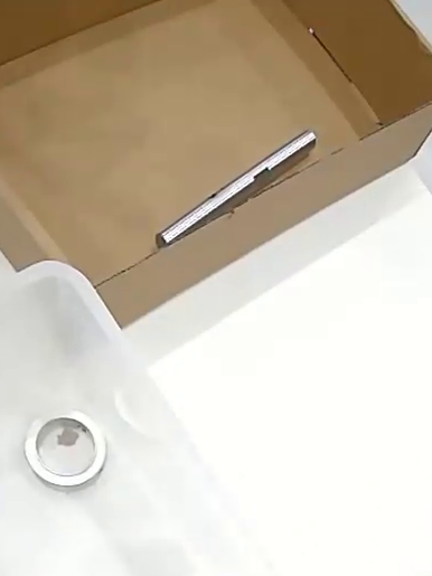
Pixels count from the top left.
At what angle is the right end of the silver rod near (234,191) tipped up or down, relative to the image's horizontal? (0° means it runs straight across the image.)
Up by 34°.
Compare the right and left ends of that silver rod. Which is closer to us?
Left.
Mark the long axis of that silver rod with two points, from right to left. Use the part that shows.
(317,136) and (158,244)
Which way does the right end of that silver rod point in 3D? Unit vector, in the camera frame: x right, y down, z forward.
[0.71, -0.49, 0.50]
